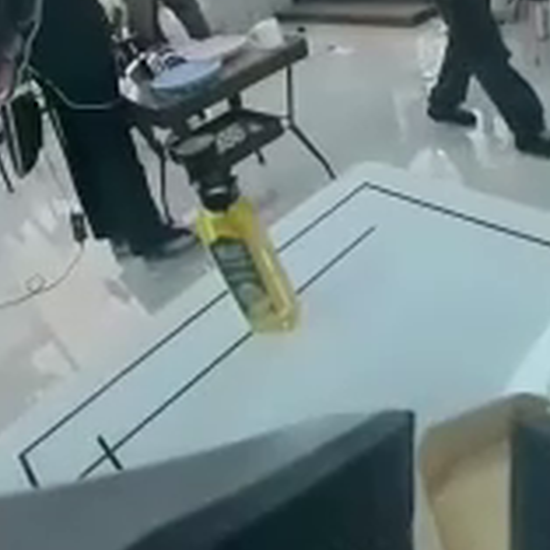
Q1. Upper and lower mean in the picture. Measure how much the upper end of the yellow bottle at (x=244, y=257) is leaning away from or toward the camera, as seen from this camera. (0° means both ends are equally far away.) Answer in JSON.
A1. {"direction": "toward", "degrees": 32}

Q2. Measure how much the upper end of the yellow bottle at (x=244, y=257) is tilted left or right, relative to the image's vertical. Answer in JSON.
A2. {"direction": "left", "degrees": 27}

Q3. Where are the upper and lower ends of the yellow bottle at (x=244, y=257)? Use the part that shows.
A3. (x=208, y=182) and (x=284, y=332)

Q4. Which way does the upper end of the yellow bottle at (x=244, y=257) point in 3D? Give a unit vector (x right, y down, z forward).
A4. (-0.36, -0.74, -0.56)

